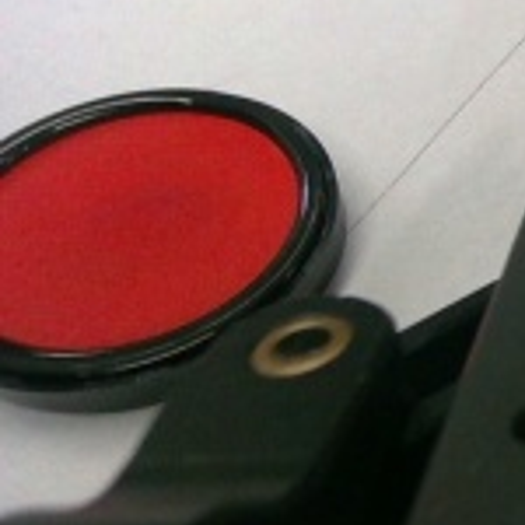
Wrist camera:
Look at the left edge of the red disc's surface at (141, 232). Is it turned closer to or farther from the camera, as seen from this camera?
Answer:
Farther.
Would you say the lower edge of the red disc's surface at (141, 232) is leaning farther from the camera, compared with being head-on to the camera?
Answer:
No.
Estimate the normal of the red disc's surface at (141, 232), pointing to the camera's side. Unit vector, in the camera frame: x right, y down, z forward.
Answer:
(-0.26, -0.51, -0.82)
